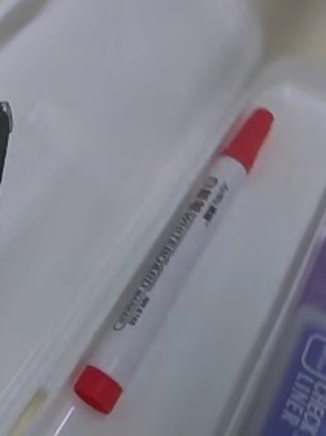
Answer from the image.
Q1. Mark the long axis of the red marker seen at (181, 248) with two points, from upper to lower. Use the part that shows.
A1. (265, 109) and (87, 403)

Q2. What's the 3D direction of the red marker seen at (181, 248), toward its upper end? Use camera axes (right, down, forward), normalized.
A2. (0.50, -0.75, 0.44)

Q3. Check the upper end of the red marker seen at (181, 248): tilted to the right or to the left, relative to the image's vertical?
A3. right

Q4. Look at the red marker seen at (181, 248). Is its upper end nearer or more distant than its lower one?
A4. more distant

